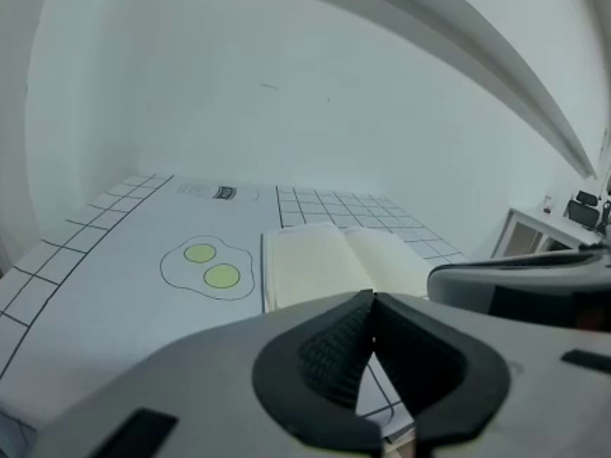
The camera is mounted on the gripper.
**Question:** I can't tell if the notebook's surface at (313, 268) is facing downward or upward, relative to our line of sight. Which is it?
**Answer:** Upward.

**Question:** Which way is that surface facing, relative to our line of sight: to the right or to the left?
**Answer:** To the right.

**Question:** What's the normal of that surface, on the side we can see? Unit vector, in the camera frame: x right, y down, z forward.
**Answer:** (0.11, -0.88, -0.47)

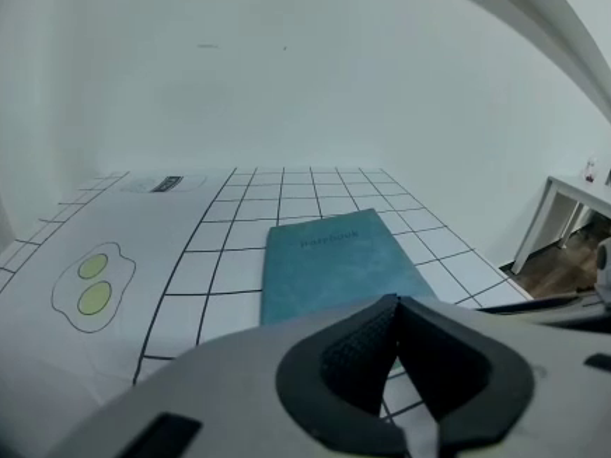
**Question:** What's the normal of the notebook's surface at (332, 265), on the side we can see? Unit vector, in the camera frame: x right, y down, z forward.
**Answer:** (-0.20, -0.81, -0.55)

